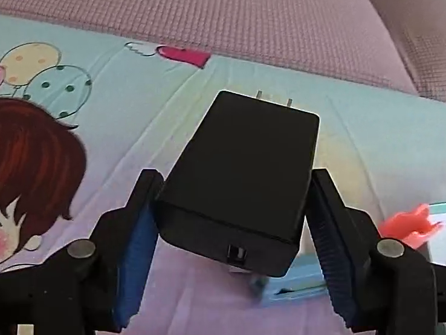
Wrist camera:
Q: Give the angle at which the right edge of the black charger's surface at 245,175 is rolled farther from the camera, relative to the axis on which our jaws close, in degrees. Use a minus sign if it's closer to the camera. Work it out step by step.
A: Normal (right, down, forward): x=0.14, y=-0.51, z=-0.85
Line between the fingertips: x=1.00, y=0.01, z=-0.01
Result: 8
